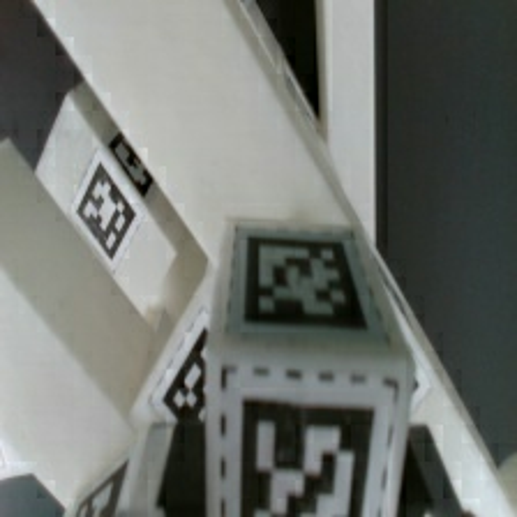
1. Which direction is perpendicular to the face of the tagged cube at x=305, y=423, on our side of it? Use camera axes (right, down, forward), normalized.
x=-0.01, y=0.38, z=-0.93
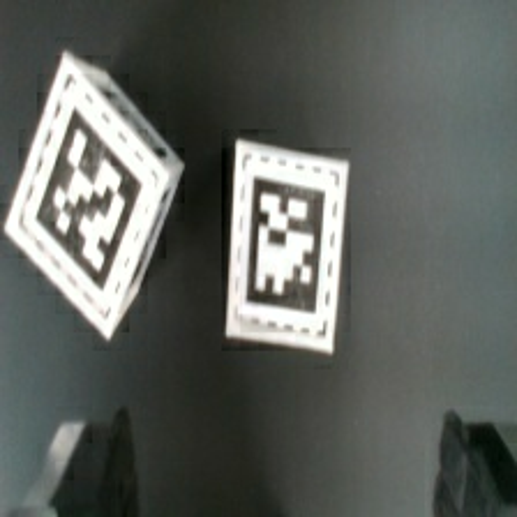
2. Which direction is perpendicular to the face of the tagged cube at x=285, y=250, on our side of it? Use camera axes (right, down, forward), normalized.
x=0.06, y=0.16, z=-0.99
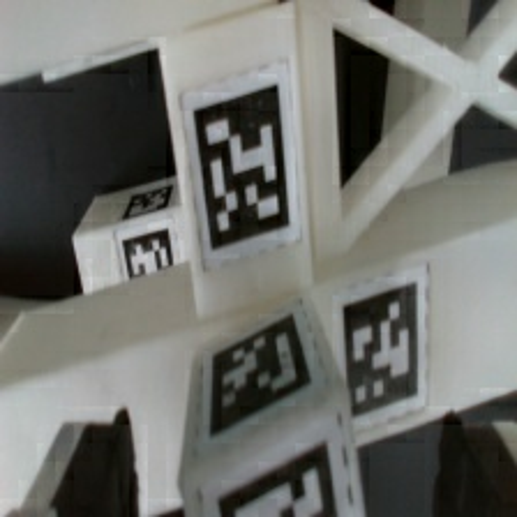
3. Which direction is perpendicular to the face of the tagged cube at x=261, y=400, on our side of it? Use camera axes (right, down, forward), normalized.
x=-0.30, y=-0.90, z=-0.33
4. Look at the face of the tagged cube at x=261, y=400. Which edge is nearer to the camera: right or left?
The right edge
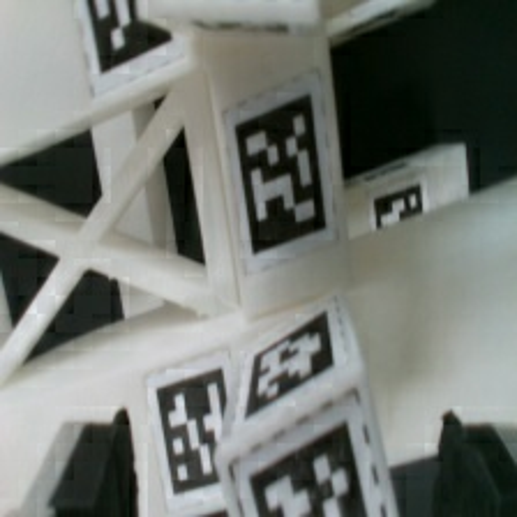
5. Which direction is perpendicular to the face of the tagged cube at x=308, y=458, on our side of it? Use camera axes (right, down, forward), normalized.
x=-0.08, y=0.22, z=-0.97
